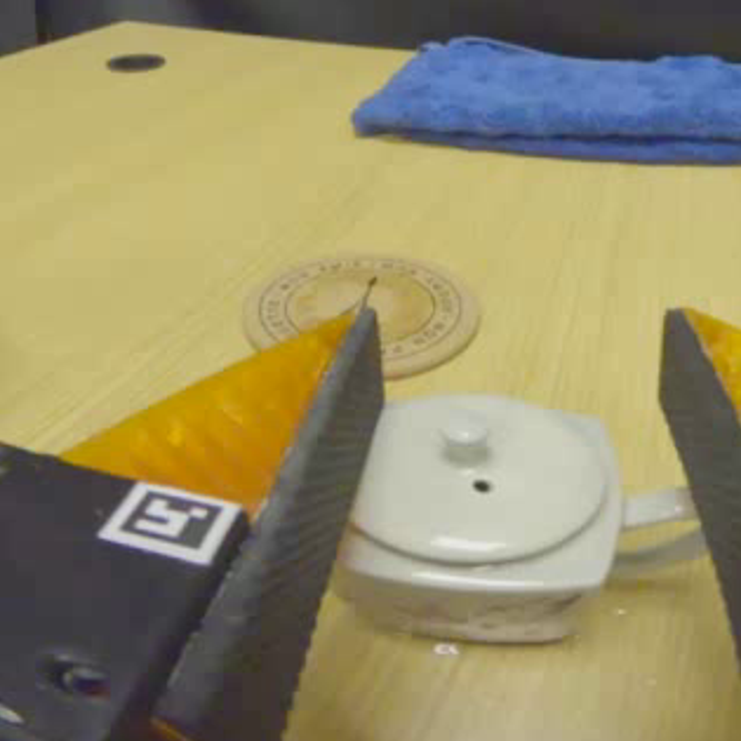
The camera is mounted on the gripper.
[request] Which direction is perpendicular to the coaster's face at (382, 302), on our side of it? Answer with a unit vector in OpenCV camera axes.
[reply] x=-0.08, y=-0.75, z=-0.66
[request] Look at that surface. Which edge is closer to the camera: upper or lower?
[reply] lower
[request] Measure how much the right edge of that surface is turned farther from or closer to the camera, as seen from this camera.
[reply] closer by 6 degrees
